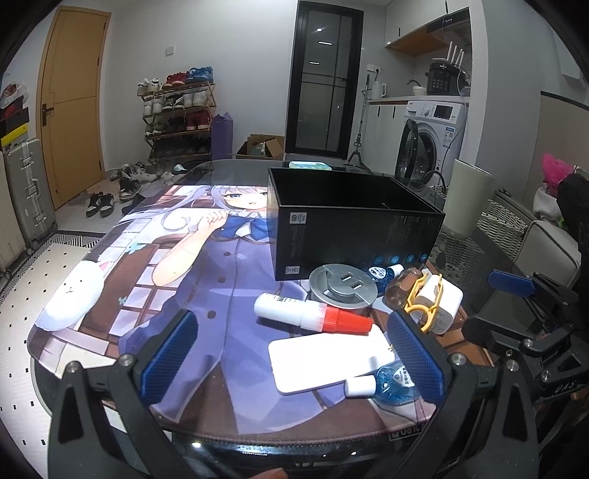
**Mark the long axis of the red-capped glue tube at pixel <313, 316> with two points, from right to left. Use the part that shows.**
<372, 326> and <255, 302>

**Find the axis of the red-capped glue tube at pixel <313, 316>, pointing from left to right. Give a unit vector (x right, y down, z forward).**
[0.98, 0.19, -0.11]

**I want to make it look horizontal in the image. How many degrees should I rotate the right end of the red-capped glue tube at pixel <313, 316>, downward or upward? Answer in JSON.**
{"turn": "up", "degrees": 11}

